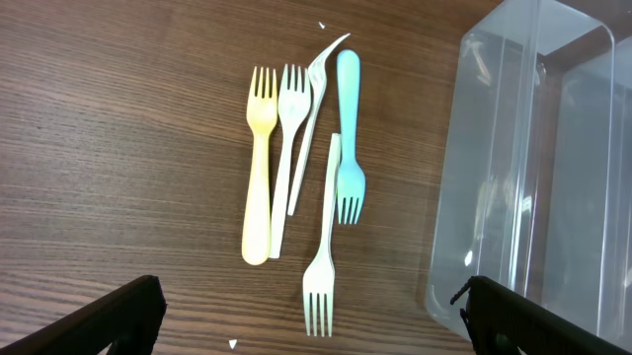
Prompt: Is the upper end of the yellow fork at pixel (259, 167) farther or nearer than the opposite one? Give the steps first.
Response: Ends: upper (264, 67); lower (255, 264)
Axis, lower to upper (right, down, forward): [0.02, -0.99, 0.15]
Result: Farther

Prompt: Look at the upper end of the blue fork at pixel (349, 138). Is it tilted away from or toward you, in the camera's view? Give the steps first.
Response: Ends: upper (346, 49); lower (352, 223)
Axis, lower to upper (right, down, forward): [-0.01, -0.99, 0.17]
Result: Away

